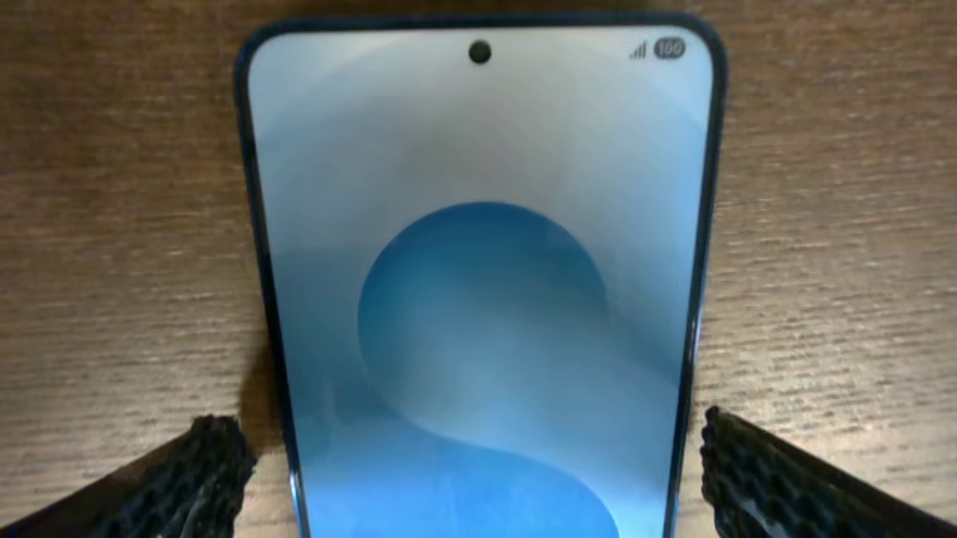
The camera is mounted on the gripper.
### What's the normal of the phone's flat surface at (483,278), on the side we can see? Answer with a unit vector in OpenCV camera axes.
x=0.03, y=0.26, z=-0.96

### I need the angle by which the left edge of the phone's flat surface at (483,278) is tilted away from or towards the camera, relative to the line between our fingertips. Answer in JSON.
{"direction": "towards", "degrees": 2}

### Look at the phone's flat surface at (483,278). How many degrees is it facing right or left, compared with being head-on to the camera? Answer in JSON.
{"direction": "right", "degrees": 2}

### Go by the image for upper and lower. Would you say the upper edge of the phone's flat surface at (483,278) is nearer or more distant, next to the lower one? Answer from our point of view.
Nearer

